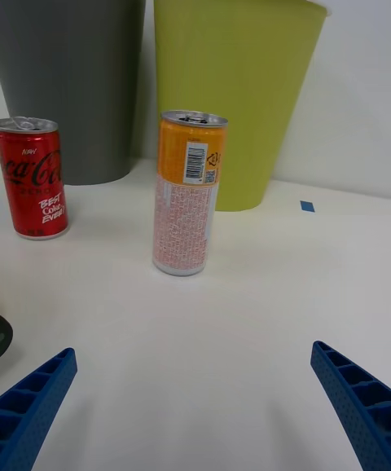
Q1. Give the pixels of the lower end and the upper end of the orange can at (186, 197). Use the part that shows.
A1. (178, 275) and (194, 111)

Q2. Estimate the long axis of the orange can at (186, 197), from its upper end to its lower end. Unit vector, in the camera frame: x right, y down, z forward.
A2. x=-0.10, y=0.86, z=0.50

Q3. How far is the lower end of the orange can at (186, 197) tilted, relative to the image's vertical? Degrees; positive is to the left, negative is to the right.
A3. 5

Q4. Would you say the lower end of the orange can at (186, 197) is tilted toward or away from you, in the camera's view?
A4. Away from me

